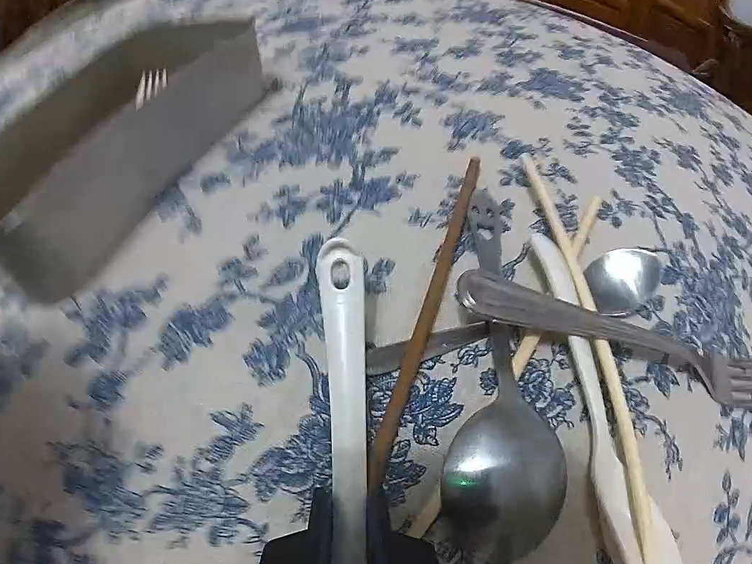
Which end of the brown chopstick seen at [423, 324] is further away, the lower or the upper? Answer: upper
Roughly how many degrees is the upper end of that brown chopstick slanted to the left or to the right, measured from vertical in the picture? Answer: 18 degrees right
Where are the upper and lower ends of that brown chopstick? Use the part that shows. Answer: [476, 158] and [365, 490]
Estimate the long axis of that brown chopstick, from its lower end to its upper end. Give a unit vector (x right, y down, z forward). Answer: x=0.31, y=-0.73, z=0.60
